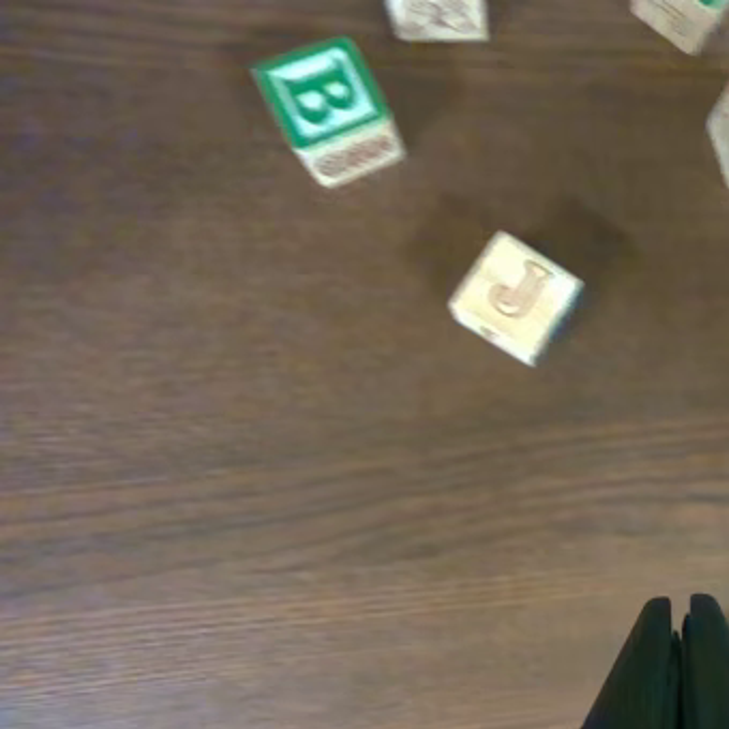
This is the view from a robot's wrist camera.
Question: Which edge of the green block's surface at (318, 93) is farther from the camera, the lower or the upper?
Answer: the upper edge

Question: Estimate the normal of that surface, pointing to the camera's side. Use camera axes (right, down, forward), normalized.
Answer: x=-0.20, y=-0.10, z=-0.97

